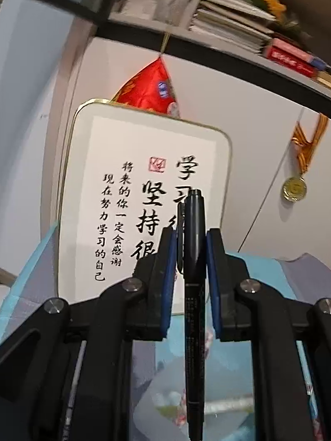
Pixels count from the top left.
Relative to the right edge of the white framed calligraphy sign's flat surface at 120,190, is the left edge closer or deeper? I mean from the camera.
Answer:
Closer.
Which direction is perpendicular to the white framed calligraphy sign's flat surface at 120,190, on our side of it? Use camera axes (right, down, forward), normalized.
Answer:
(0.34, 0.19, -0.92)
